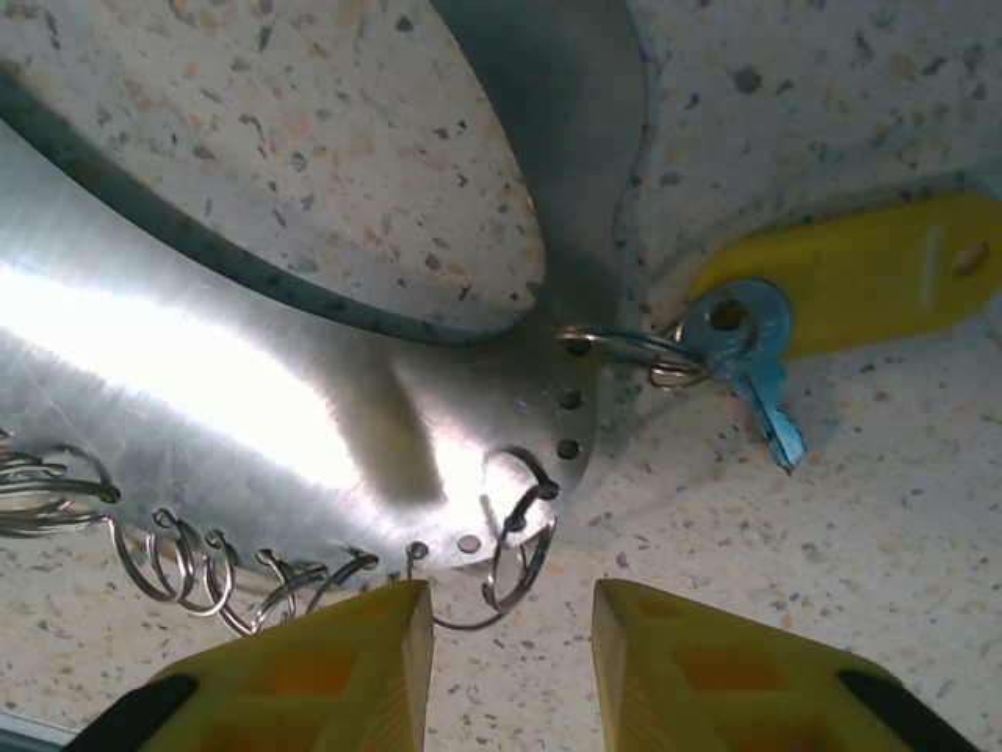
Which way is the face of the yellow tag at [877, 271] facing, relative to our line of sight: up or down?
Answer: Down
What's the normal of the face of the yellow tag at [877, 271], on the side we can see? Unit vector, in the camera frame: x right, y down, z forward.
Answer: x=0.02, y=0.40, z=-0.91
